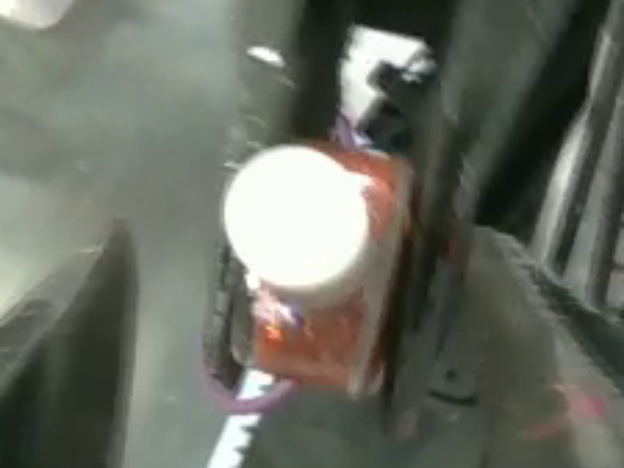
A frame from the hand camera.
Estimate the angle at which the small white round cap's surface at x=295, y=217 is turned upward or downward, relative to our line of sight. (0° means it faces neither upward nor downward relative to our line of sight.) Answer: 21° upward
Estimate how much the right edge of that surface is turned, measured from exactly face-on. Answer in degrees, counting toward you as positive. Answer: 16
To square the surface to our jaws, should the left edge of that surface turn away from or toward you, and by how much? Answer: Turn it 14° toward me
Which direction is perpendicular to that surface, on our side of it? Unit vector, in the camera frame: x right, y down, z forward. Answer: x=-0.25, y=-0.33, z=-0.91
